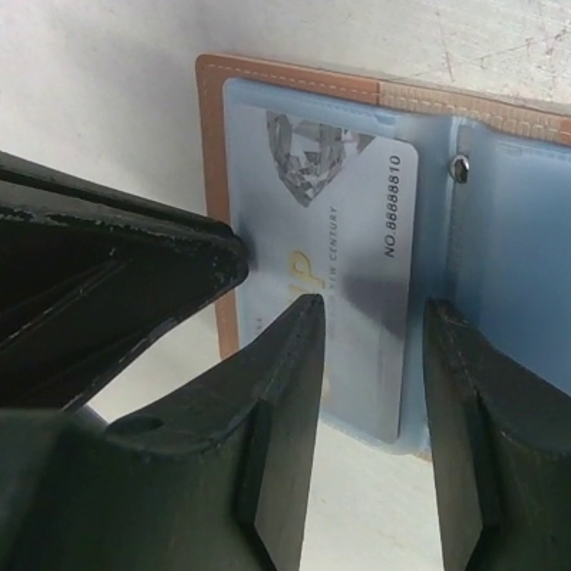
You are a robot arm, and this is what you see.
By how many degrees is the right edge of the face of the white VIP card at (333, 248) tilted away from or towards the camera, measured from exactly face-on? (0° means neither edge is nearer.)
Towards by 42°
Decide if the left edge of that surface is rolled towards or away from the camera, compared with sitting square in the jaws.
Away
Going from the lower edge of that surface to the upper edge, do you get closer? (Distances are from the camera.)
Yes
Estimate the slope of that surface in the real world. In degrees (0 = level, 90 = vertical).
3°
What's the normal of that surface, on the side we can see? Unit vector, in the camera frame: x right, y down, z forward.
x=-0.68, y=0.38, z=-0.62
